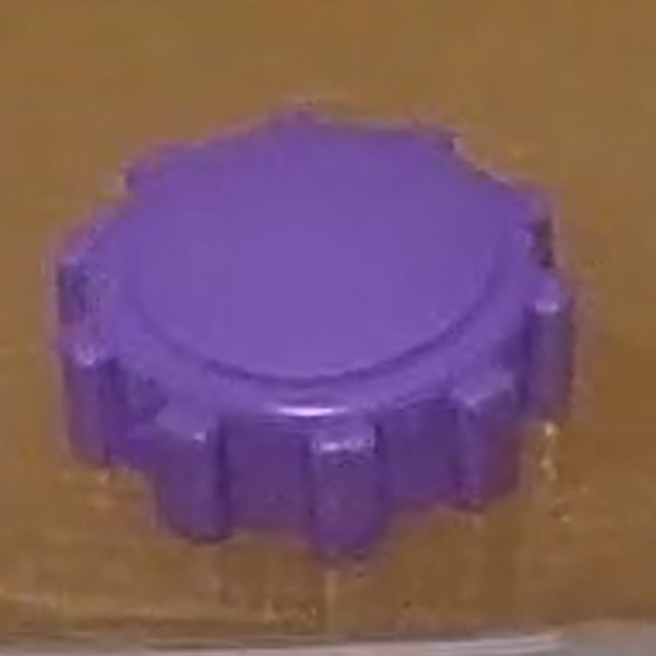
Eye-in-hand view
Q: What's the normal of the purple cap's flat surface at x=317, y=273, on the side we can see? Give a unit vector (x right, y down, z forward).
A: [-0.02, -0.69, -0.72]
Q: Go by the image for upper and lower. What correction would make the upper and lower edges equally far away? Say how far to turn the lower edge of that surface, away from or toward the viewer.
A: Turn it 45° away from the viewer.
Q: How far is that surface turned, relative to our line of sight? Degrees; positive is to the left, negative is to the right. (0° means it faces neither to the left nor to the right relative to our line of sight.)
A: 2
